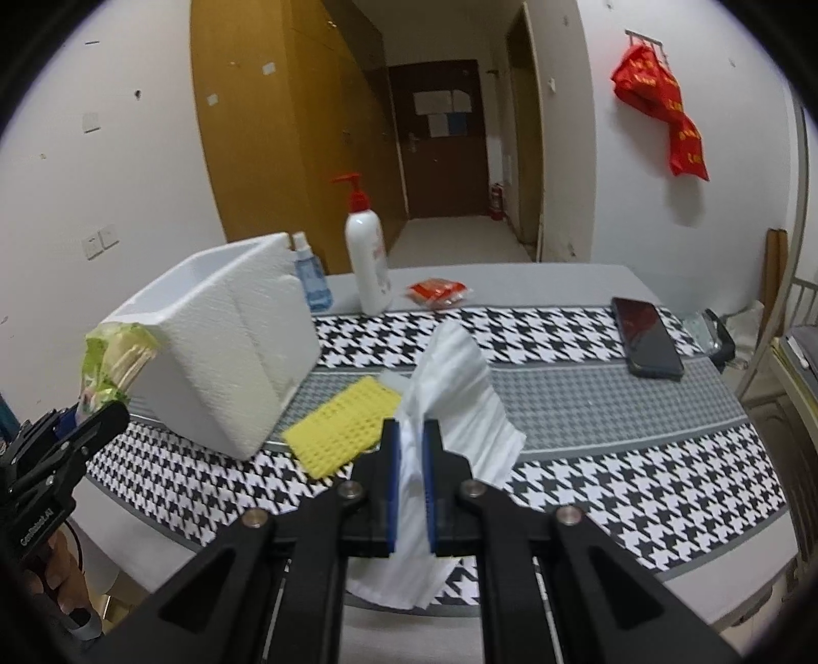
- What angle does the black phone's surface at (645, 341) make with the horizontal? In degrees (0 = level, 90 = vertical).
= 1°
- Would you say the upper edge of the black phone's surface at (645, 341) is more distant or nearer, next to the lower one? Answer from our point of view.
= more distant
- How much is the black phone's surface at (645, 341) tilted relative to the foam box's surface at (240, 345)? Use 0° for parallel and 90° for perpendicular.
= 90°
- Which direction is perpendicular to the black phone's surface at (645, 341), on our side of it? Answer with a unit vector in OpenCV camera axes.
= x=-0.14, y=-0.81, z=-0.57
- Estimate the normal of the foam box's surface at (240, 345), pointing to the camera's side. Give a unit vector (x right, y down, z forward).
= x=0.96, y=0.03, z=-0.27
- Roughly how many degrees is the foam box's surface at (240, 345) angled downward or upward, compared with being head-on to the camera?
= 3° downward
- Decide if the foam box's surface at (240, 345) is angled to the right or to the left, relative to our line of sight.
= to the right
